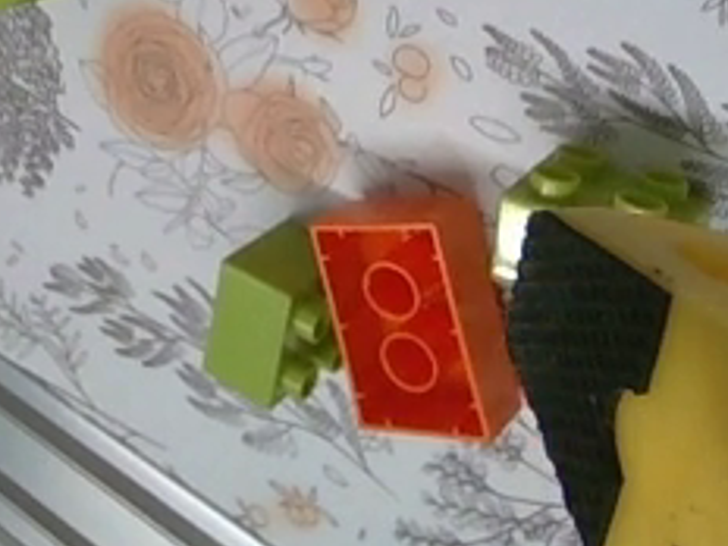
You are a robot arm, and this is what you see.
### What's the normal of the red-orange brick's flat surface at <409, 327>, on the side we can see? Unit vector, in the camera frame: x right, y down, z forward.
(-0.37, 0.32, -0.87)

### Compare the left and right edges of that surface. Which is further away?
left

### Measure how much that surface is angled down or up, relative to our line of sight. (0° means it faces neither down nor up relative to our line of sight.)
22° down

